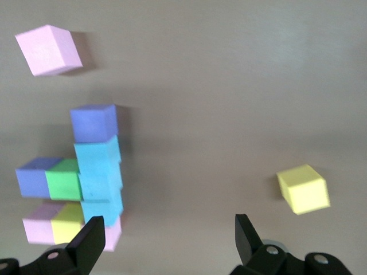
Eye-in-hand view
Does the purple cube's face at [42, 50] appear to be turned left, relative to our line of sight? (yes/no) yes
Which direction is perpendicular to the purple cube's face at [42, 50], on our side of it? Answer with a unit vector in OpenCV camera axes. (-0.07, 0.36, -0.93)
